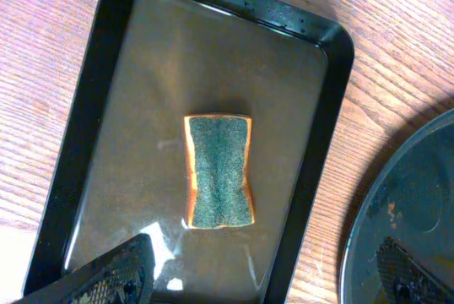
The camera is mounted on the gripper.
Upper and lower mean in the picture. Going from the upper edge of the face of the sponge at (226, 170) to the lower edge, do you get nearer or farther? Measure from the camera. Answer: Farther
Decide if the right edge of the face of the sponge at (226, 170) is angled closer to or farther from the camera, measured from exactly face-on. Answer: Farther
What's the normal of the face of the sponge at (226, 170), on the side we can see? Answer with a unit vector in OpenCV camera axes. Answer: x=0.30, y=0.09, z=-0.95
